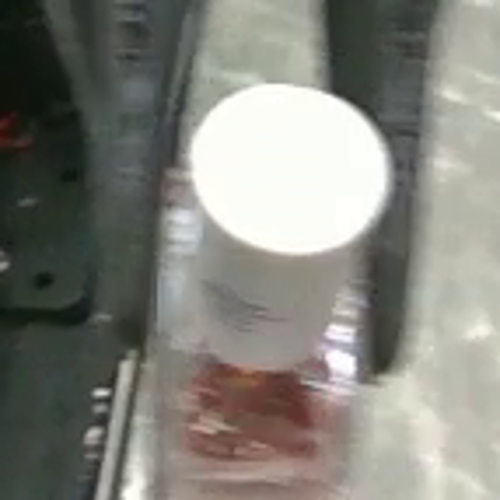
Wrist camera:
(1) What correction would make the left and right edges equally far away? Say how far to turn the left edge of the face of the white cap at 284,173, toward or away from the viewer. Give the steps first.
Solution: Normal (right, down, forward): (0.05, -0.29, -0.96)
Result: Turn it away from the viewer by 4 degrees
